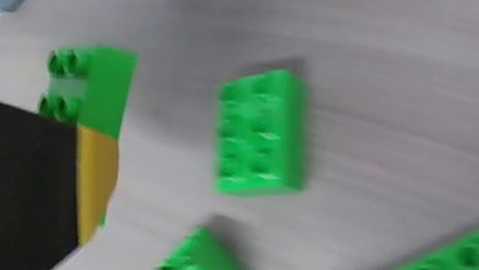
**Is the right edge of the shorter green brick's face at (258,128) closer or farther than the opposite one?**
closer

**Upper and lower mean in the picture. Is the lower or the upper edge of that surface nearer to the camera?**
lower

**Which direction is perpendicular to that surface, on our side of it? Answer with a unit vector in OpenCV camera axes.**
(-0.54, -0.23, -0.81)

